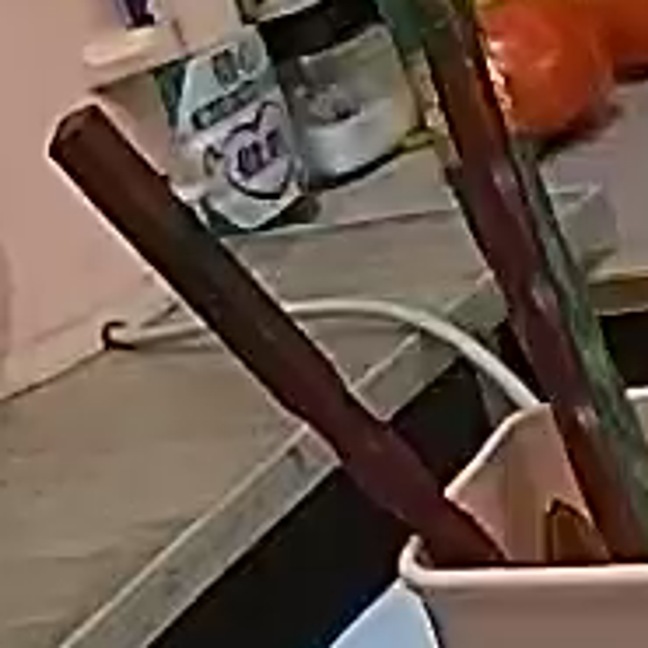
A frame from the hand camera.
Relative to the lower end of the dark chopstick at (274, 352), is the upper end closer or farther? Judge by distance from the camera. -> closer
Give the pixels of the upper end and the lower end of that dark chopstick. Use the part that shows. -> (63, 118) and (492, 583)
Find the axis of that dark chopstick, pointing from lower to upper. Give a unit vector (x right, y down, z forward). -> x=-0.66, y=-0.70, z=-0.28
